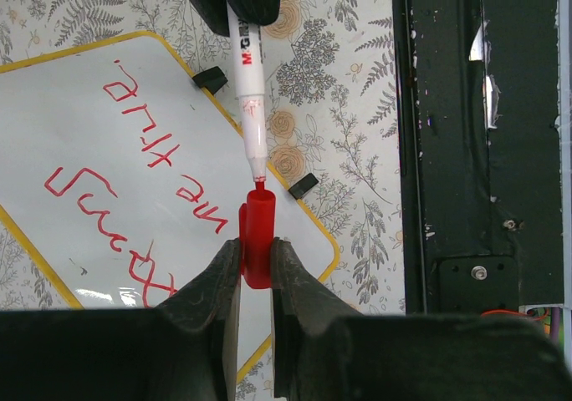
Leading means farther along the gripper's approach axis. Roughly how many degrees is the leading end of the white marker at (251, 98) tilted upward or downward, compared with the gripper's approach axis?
58 deg up.

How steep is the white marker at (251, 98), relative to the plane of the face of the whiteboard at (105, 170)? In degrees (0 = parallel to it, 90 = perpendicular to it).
35 deg.

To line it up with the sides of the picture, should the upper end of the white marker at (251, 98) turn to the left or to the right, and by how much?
Turn it 6 deg right.

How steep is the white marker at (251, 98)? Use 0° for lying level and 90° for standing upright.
11 deg.

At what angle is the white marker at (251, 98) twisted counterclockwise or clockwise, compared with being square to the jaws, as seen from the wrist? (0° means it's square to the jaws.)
7 deg CCW.

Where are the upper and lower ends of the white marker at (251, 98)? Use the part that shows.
(240, 3) and (260, 182)

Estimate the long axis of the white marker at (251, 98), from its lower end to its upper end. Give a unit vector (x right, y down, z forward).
[-0.08, -0.95, -0.30]

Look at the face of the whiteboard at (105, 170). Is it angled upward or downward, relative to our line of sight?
Up.

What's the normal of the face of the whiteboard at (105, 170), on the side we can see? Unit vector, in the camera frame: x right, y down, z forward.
[0.50, -0.41, -0.76]

